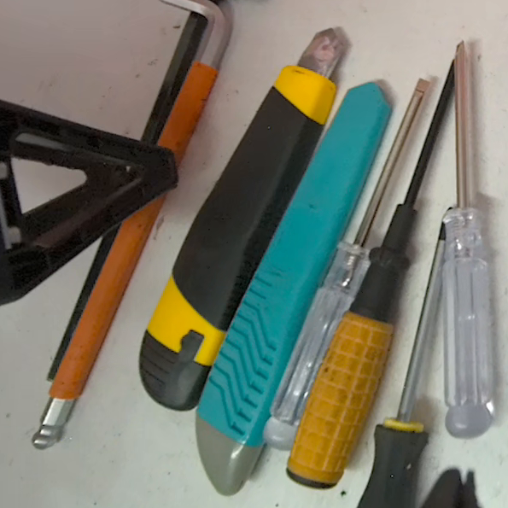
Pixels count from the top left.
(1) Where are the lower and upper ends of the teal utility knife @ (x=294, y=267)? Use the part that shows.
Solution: (x=197, y=489) and (x=374, y=83)
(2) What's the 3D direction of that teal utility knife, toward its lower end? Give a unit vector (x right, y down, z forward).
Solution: [-0.38, 0.92, 0.04]
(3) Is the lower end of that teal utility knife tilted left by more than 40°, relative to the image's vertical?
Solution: nope
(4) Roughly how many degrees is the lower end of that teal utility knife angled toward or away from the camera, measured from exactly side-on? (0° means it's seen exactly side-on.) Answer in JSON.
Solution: {"direction": "away", "degrees": 2}
